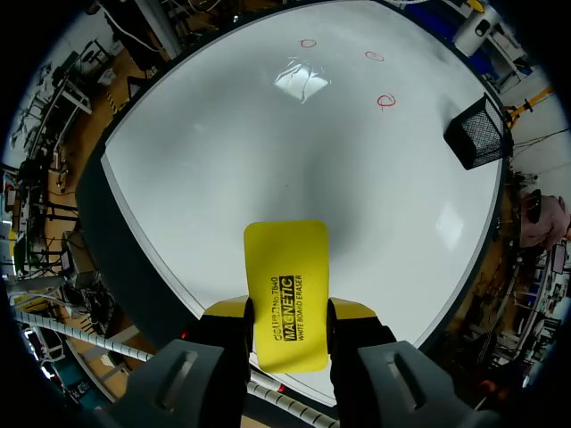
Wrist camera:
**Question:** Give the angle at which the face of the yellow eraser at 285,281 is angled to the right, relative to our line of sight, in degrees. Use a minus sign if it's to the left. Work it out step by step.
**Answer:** Normal (right, down, forward): x=-0.01, y=-0.19, z=-0.98
Result: -1

